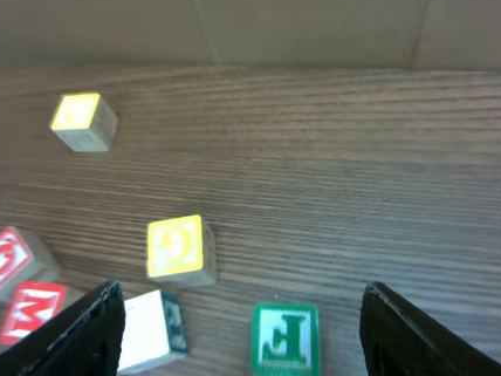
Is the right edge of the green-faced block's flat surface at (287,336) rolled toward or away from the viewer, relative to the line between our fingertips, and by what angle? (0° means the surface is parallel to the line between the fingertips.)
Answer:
Toward the viewer by 9 degrees.
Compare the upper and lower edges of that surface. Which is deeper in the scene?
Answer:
The upper edge.
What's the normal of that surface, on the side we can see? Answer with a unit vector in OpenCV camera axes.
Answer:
[-0.13, -0.49, -0.86]
